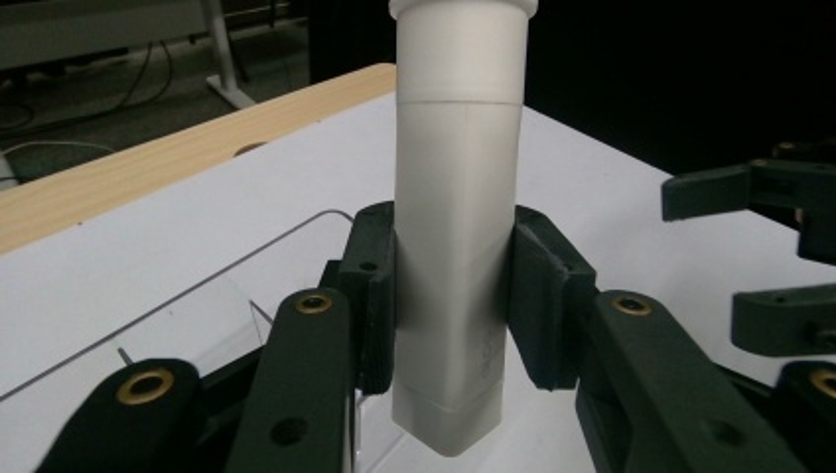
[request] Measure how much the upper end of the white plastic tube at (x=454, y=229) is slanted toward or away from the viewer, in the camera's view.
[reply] 6° toward
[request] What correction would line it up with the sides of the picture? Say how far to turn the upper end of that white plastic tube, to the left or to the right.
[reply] turn it 4° left
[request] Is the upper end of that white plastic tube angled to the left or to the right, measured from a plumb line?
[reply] left
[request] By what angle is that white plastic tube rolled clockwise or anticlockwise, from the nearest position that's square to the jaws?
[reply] 3° clockwise
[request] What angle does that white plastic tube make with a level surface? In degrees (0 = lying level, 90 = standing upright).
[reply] 50°
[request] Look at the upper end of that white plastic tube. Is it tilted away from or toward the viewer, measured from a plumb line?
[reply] away
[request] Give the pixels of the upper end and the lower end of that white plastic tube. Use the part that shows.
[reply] (x=468, y=0) and (x=440, y=454)
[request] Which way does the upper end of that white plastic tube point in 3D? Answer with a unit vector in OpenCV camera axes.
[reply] x=0.05, y=-0.99, z=-0.10
